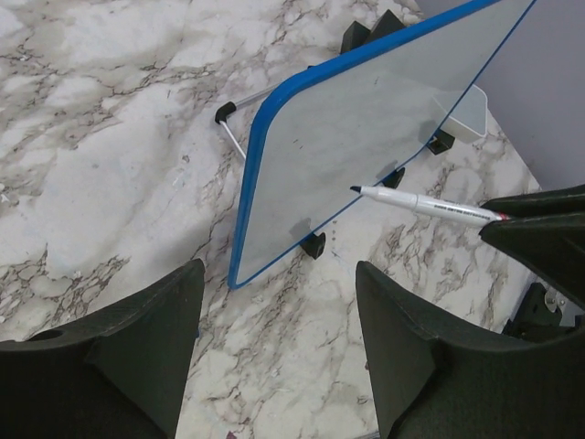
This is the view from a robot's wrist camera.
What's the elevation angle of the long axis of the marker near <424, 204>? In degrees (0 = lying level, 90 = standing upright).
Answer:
23°
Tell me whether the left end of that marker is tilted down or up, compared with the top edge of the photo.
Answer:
Up
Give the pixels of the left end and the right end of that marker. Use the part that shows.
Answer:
<351, 188> and <507, 224>
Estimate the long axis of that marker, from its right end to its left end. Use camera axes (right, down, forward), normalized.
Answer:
[-0.98, -0.22, 0.00]
